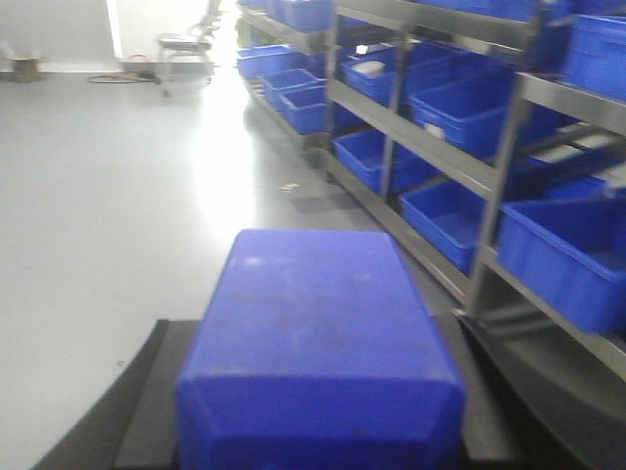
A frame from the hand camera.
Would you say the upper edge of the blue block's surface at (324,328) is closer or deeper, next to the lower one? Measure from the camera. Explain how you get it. Normal (right, down, forward): (0.03, -0.91, -0.42)
Result: Deeper.
